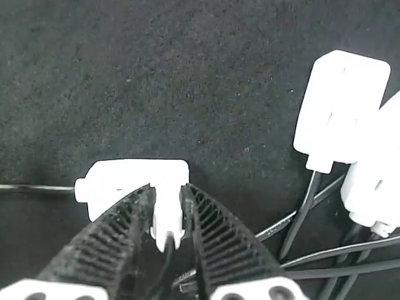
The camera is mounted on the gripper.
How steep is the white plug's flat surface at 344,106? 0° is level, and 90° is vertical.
6 deg

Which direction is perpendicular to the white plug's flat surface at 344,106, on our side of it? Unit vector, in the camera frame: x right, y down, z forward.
(-0.08, 0.08, -0.99)

